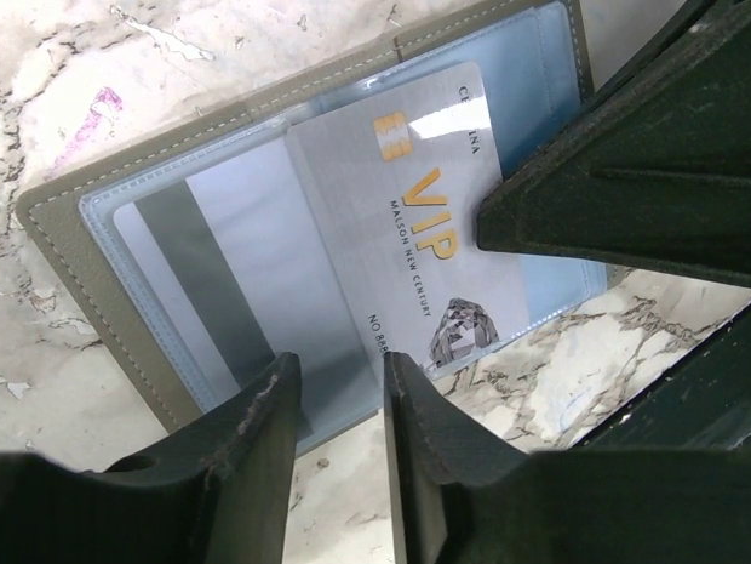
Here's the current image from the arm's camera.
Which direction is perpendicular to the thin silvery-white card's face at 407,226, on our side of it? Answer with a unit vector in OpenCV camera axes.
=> (0.32, 0.29, -0.90)
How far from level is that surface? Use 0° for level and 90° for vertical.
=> 2°
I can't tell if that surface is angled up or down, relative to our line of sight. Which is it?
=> Down
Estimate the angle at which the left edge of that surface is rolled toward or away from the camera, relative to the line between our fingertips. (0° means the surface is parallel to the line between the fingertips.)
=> Toward by 17°
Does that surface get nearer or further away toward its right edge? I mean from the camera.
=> Further away
